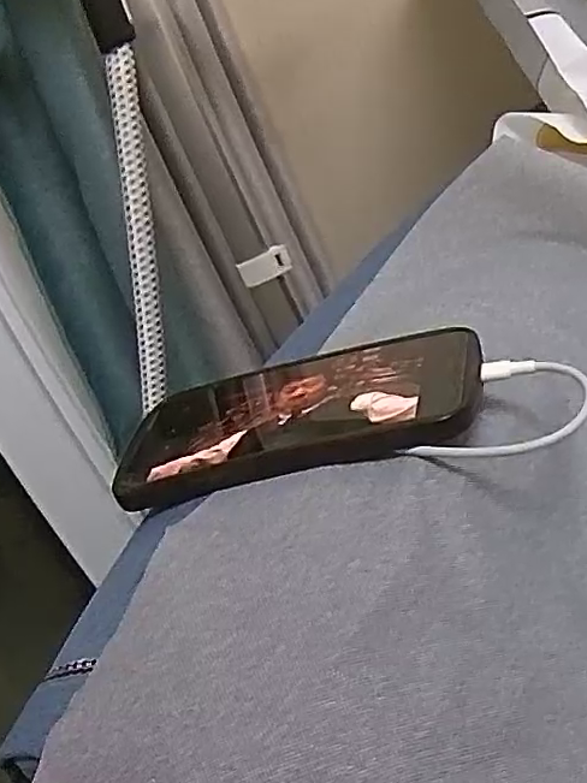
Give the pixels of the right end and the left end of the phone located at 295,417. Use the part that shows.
486,374 and 109,473
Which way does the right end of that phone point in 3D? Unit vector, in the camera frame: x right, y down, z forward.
x=0.94, y=-0.22, z=-0.28
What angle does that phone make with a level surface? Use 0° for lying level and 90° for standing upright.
8 degrees
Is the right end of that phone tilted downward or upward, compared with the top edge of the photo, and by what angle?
up by 15 degrees
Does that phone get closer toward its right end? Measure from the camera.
yes
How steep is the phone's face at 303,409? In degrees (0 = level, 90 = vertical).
9 degrees
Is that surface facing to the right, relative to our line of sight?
no
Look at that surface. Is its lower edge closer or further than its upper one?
closer
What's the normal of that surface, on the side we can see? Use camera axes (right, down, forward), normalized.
x=-0.33, y=-0.83, z=-0.45
